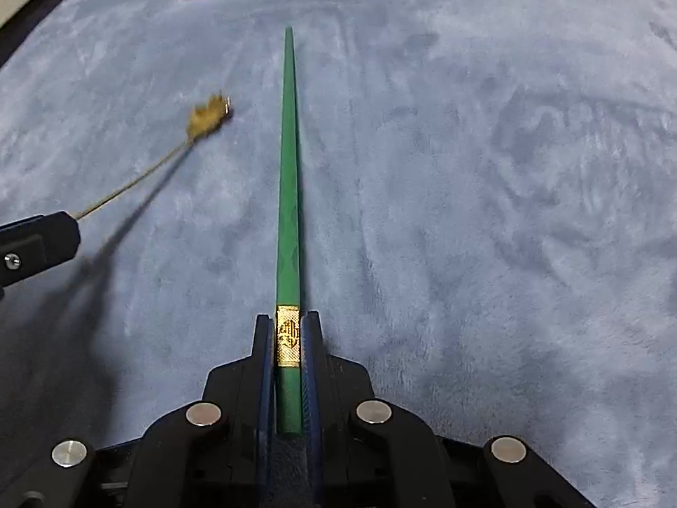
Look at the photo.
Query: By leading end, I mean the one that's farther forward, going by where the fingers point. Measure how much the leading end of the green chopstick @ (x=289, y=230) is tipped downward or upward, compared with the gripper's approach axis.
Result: upward by 34 degrees
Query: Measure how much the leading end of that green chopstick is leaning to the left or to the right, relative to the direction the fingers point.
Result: 0 degrees
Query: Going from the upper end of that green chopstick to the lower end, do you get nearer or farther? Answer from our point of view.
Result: nearer
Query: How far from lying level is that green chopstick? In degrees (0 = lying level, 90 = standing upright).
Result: 5 degrees
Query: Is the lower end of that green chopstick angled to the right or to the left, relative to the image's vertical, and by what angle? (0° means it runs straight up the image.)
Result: 0 degrees
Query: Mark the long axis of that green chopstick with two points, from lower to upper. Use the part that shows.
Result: (x=289, y=434) and (x=289, y=27)
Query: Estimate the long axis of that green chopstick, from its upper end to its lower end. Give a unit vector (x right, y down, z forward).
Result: [0.07, 0.80, -0.59]
